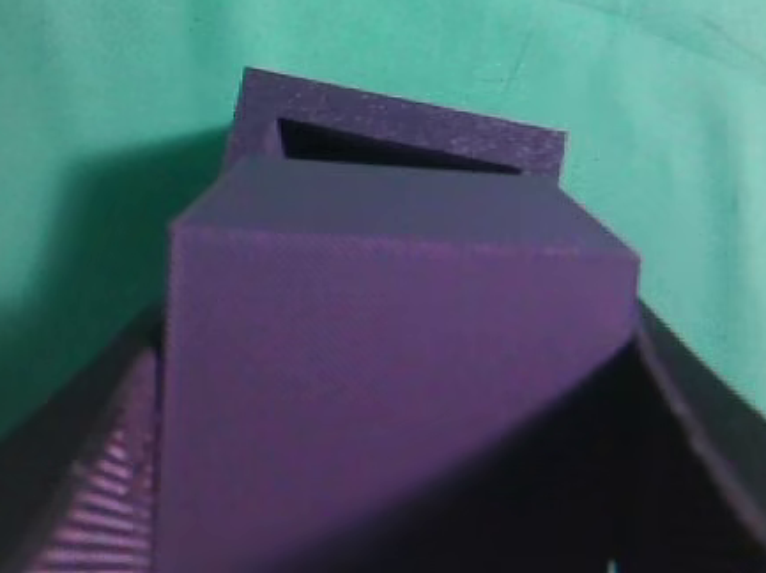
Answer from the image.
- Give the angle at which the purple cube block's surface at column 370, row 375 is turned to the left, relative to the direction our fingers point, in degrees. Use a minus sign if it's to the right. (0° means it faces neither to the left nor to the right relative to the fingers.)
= -2
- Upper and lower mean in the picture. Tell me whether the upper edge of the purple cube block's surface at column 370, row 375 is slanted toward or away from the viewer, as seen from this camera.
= toward
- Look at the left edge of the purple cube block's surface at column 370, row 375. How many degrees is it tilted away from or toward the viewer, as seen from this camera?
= 3° toward
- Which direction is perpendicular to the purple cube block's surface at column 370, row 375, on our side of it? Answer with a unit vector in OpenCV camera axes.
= (0.05, 0.32, -0.95)
